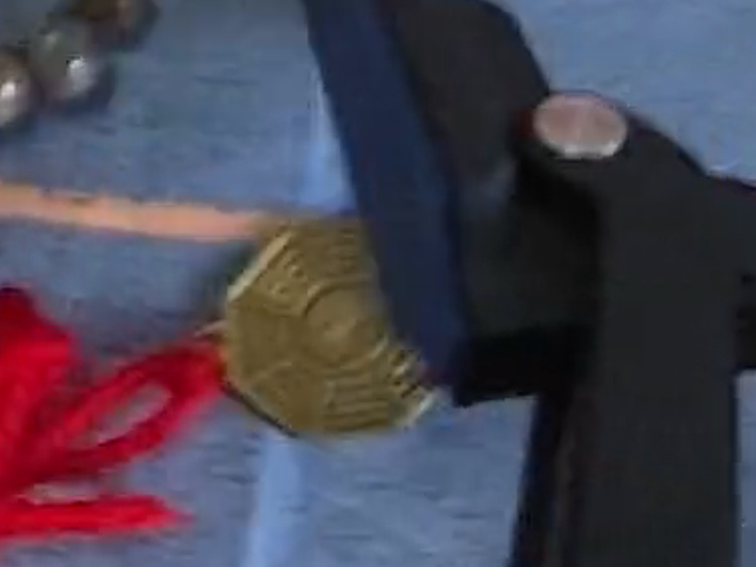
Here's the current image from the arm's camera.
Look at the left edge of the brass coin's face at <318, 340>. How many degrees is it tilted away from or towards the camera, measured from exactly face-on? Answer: towards by 7°
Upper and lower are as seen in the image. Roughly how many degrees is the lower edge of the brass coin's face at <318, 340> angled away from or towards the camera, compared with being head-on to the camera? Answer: towards by 2°
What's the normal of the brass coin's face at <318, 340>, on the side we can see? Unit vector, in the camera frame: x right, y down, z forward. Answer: [0.17, -0.09, -0.98]
